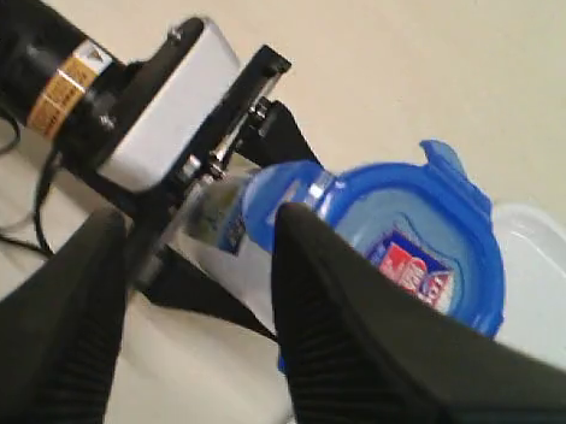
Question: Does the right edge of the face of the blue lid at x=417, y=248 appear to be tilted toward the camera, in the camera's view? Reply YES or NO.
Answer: NO

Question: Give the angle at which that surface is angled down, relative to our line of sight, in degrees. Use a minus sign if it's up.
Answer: -8

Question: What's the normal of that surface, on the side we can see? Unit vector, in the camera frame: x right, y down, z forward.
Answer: [0.20, -0.17, -0.96]

